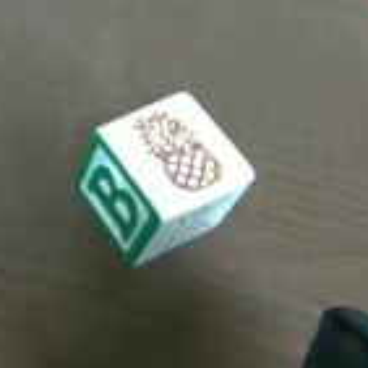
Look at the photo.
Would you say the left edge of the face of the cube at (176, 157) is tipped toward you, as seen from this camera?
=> yes
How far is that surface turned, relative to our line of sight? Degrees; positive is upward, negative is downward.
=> 32
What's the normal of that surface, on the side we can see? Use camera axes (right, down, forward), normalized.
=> x=0.30, y=-0.48, z=-0.82
